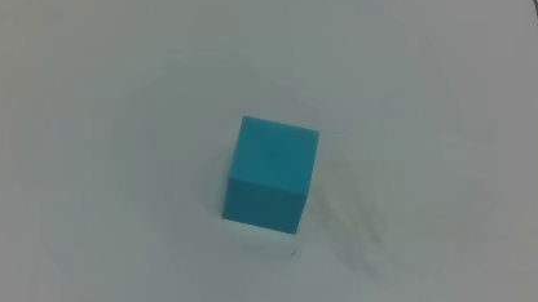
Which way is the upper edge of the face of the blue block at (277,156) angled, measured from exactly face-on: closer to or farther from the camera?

farther

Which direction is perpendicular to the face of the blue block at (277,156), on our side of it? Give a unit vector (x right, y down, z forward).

x=0.12, y=-0.58, z=-0.81

